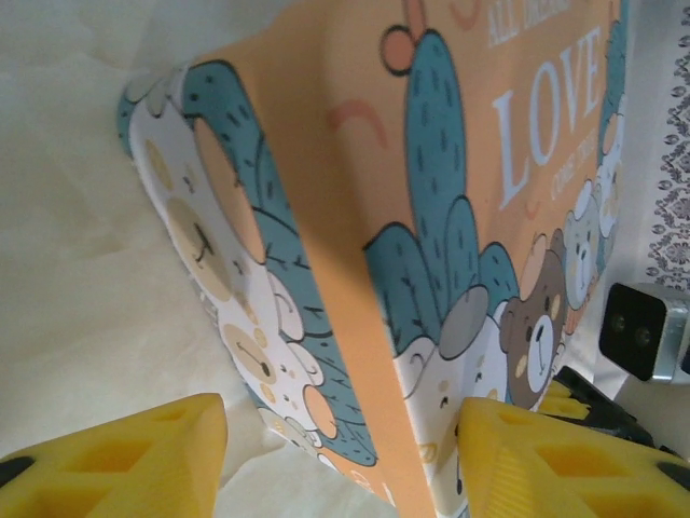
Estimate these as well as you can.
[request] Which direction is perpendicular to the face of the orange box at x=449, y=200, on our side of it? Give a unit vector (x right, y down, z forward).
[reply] (0.74, 0.13, -0.66)
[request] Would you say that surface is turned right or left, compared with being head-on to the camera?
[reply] Right
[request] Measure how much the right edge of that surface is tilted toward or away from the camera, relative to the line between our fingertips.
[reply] 47 deg away
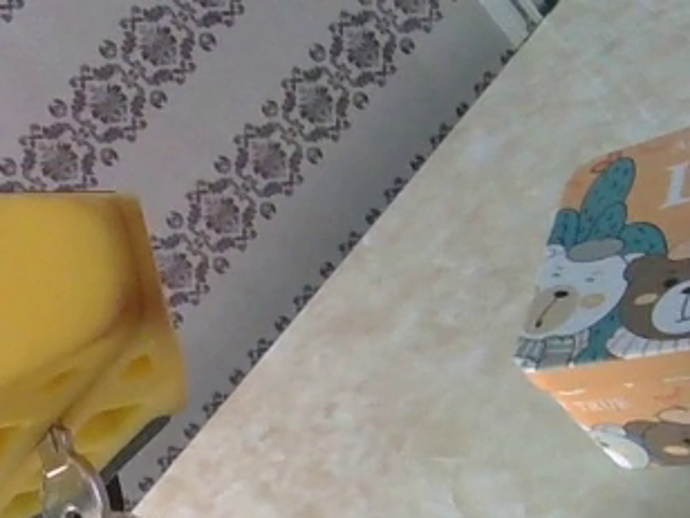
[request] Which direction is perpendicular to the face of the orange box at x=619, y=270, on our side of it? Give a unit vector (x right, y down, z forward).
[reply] (-0.59, -0.65, -0.47)
